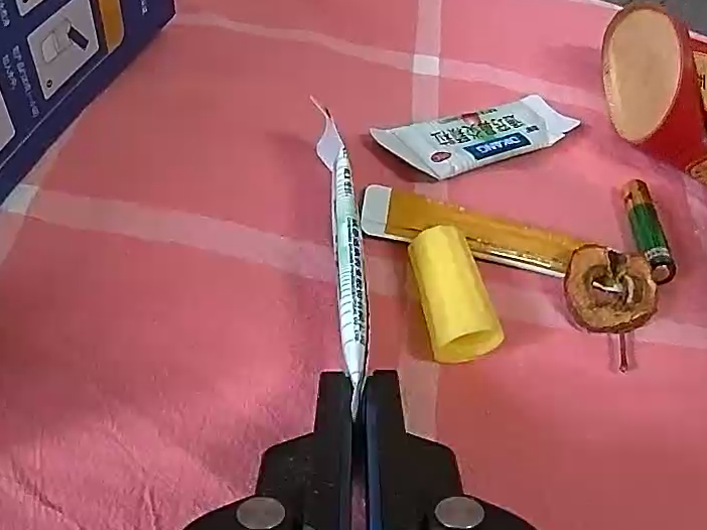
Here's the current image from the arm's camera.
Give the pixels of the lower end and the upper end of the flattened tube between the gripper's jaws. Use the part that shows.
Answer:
x=363, y=395 and x=331, y=108
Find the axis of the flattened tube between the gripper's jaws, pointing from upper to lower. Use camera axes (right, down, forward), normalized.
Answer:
x=0.09, y=0.81, z=-0.59
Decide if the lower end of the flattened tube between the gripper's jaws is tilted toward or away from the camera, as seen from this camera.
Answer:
Toward
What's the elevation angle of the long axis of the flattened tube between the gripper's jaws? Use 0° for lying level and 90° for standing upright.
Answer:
1°
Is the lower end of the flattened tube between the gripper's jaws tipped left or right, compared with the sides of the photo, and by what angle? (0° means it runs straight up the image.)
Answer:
Right by 6°
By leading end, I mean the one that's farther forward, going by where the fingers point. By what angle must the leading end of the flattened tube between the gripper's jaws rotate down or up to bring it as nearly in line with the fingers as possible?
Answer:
Turn it down by 36°
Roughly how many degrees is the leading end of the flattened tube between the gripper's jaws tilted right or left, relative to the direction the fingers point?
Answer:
Left by 6°
